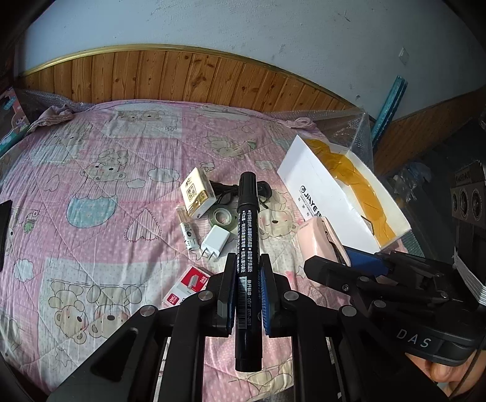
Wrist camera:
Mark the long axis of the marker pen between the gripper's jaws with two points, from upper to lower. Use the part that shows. (248, 171) and (249, 371)
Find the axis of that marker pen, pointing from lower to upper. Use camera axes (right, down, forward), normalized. (0.01, -0.79, 0.61)
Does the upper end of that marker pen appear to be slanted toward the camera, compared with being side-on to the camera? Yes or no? no
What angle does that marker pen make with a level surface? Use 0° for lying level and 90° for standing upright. 5°
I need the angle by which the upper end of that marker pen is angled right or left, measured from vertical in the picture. 0°
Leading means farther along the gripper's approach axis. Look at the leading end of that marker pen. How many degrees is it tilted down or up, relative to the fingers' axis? up by 39°
